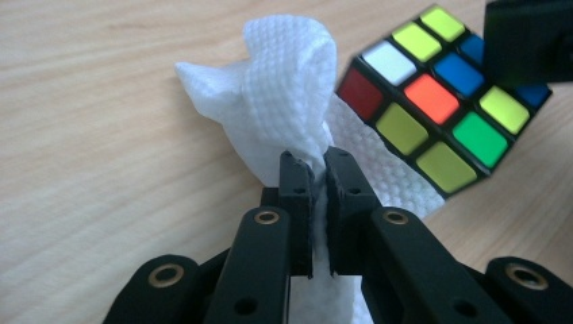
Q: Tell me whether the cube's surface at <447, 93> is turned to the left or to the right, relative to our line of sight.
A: Right.
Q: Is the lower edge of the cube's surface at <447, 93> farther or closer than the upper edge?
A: Closer.
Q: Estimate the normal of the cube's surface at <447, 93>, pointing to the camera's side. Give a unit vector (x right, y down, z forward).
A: x=0.12, y=-0.45, z=-0.88
